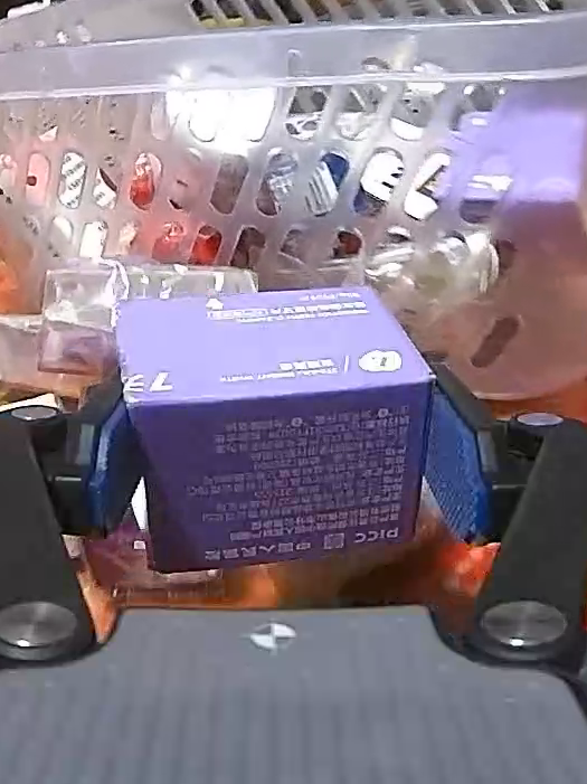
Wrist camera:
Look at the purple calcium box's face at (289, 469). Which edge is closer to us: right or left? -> left
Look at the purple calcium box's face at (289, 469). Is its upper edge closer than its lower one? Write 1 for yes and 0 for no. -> 1
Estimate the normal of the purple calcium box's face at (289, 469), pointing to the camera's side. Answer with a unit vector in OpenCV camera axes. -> [0.13, 0.48, -0.87]
